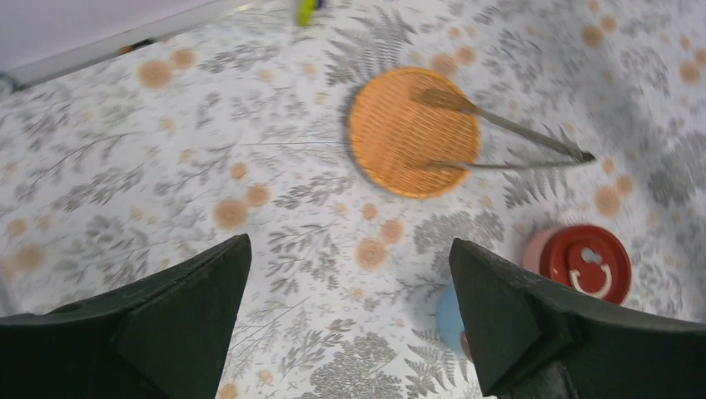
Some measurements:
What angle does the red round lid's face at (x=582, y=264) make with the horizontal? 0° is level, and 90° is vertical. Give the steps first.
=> Normal (right, down, forward): [0.14, -0.14, -0.98]
Up: [0.15, -0.14, -0.98]
Result: 1°
